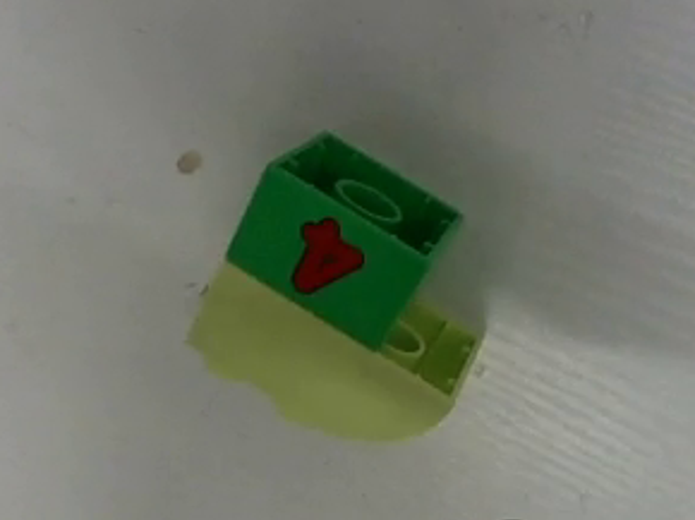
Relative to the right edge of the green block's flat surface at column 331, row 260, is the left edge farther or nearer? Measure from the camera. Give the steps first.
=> Normal (right, down, forward): x=-0.26, y=0.22, z=-0.94
Result: farther
